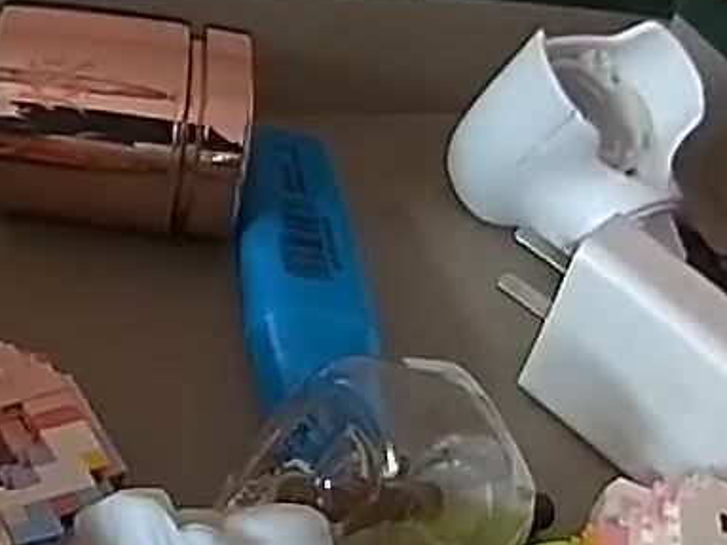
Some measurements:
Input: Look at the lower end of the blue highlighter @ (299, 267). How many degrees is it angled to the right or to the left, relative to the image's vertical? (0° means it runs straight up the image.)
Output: 6° to the right.
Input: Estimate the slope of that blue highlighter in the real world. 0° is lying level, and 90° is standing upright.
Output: 1°.
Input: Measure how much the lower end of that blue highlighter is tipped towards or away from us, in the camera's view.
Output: 55° towards us.
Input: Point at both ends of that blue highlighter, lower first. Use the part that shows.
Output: (311, 410) and (281, 124)
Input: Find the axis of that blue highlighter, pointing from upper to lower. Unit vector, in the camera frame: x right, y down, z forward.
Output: [0.09, 0.59, -0.80]
